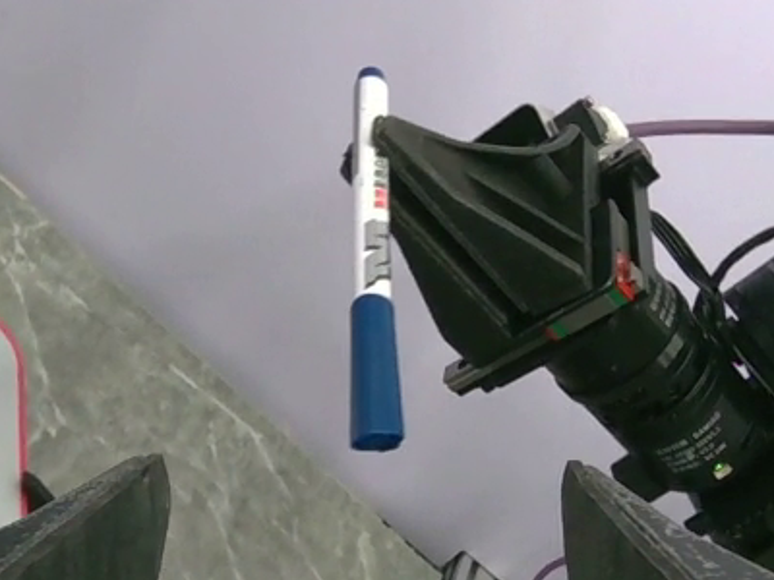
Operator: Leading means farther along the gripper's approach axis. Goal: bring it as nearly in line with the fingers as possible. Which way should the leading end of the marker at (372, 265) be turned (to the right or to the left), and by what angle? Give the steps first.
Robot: Ends: upper (364, 68); lower (379, 451)
Axis, lower to upper (right, down, forward): (-0.04, -0.74, 0.67)
Fingers: (0.02, -0.70, 0.71)
Result: Turn it 3° right
